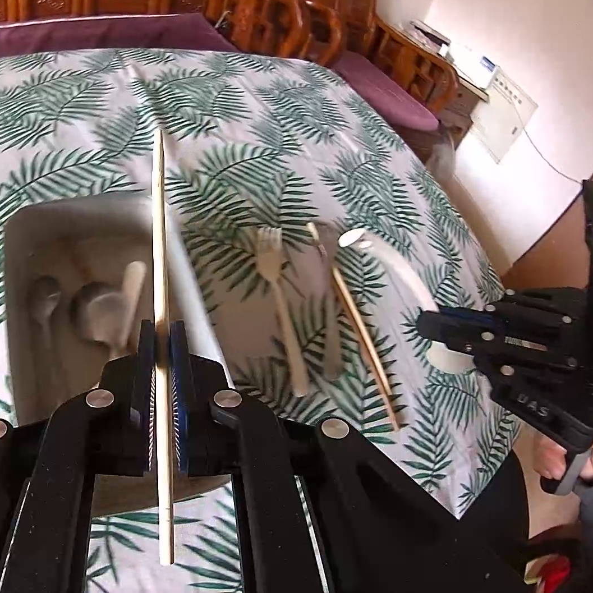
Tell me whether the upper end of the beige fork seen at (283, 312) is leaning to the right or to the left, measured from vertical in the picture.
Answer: To the left
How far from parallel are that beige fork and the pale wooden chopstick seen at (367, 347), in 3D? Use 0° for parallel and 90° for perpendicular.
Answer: 9 deg
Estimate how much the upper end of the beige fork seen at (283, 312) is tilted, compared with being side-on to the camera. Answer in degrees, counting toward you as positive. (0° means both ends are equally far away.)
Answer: -23
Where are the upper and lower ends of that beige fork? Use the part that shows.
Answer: (259, 228) and (302, 396)
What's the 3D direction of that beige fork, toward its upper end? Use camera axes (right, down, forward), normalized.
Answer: (-0.27, -0.88, 0.40)
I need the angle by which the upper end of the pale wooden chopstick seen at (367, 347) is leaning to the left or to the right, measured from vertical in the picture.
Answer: To the left by 22 deg
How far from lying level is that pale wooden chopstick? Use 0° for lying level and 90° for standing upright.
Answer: 0 deg
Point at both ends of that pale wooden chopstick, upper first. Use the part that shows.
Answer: (330, 264) and (398, 431)
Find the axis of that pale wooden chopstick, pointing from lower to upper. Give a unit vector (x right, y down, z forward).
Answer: (-0.39, -0.87, 0.30)
